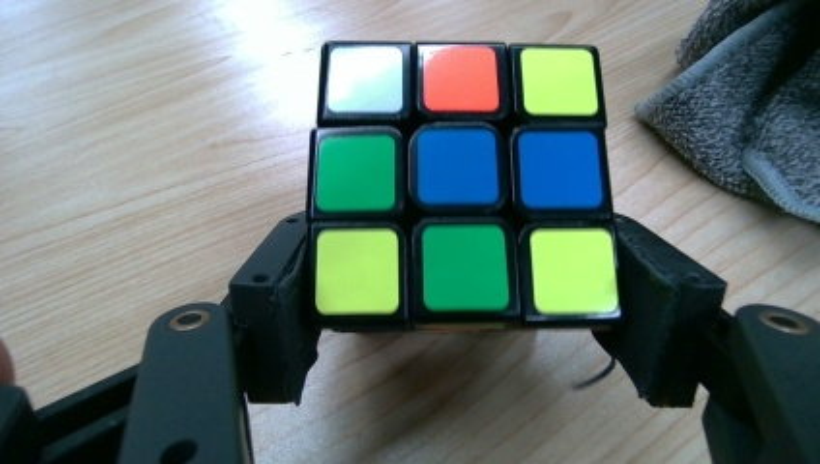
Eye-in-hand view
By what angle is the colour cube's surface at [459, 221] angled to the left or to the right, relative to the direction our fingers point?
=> Left by 2°
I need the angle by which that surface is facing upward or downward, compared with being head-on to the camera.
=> Up by 12°
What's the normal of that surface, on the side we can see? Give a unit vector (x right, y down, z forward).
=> x=-0.02, y=-0.19, z=-0.98
